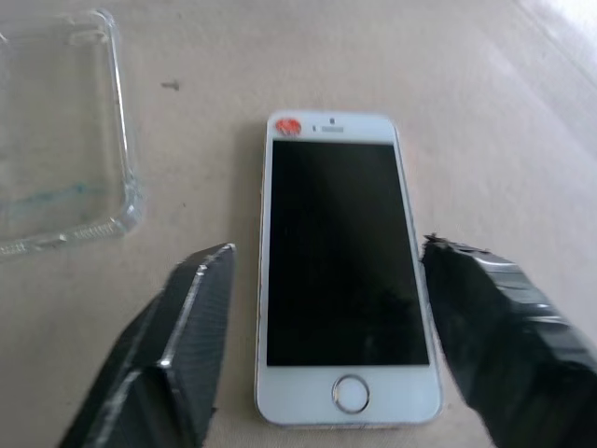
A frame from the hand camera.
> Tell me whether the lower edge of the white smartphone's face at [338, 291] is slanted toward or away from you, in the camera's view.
toward me
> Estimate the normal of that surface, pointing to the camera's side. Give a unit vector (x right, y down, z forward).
(0.07, -0.48, -0.88)
